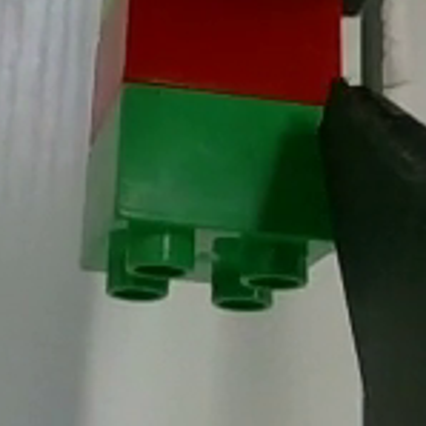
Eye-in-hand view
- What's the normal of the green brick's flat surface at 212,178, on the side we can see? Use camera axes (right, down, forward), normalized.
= (0.23, -0.22, -0.95)
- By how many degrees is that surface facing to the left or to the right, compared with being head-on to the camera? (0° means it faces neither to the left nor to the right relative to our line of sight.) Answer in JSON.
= {"direction": "right", "degrees": 14}
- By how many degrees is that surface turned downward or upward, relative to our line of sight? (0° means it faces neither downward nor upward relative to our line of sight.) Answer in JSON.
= {"direction": "up", "degrees": 15}
